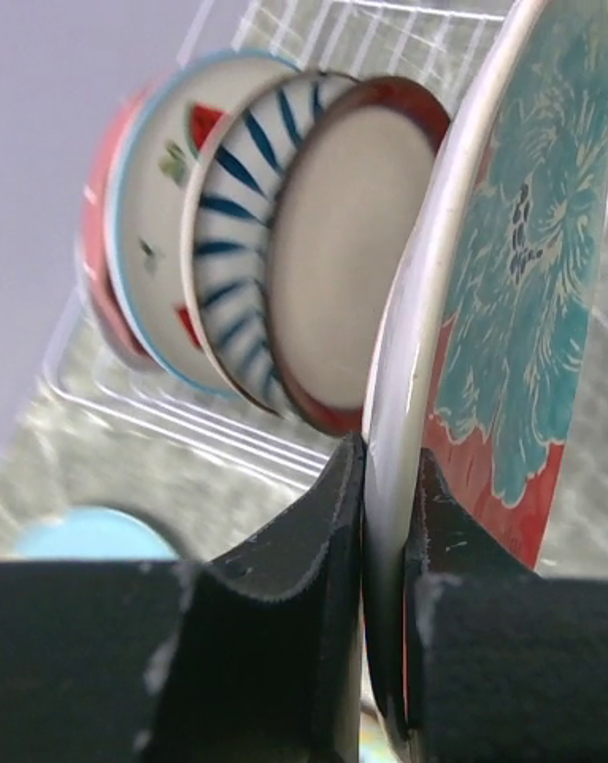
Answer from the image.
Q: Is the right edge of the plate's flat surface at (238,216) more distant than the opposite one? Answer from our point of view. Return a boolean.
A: True
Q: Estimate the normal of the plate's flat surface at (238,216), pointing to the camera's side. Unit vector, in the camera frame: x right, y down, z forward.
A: (0.69, 0.22, -0.68)
